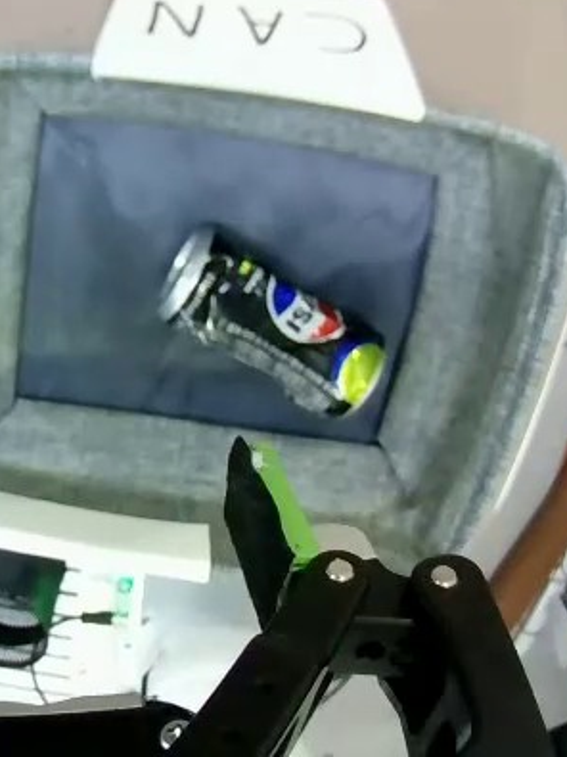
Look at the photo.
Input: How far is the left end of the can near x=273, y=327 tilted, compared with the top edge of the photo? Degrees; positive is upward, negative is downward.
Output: 32
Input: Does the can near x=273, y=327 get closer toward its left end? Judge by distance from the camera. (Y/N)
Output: Y
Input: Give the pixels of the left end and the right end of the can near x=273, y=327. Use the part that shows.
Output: x=171, y=265 and x=374, y=391
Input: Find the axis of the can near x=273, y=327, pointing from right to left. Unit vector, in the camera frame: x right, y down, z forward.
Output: (-0.80, -0.48, -0.36)
